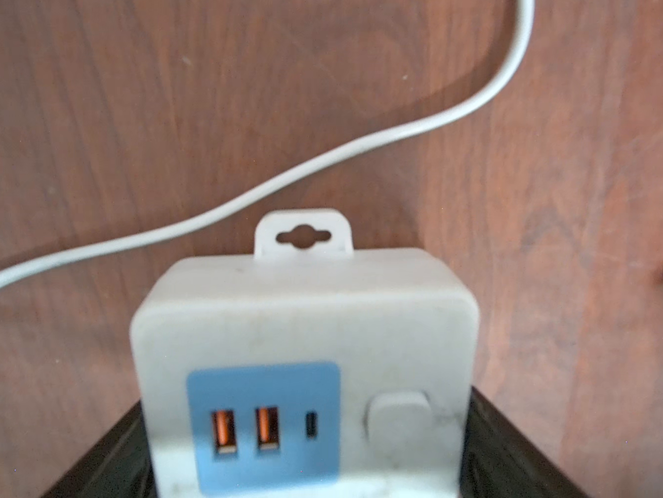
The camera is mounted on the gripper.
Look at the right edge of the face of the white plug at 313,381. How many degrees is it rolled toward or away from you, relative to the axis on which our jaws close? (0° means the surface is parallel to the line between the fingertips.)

Away by 4 deg.

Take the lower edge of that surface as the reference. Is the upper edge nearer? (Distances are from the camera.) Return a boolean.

True

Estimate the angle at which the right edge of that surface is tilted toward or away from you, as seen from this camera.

Away by 4 deg.

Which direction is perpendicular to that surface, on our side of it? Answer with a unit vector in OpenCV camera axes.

x=0.11, y=0.25, z=-0.96

